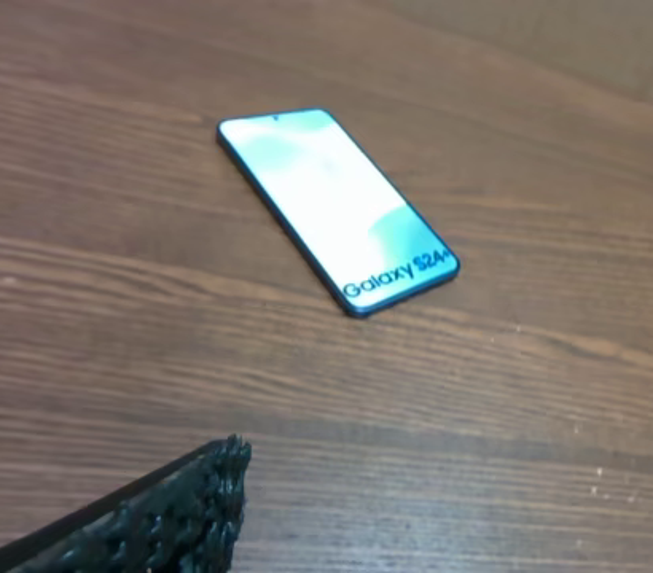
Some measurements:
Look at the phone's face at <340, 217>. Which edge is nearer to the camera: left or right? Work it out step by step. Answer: Normal (right, down, forward): x=0.10, y=-0.61, z=-0.78
Result: the left edge
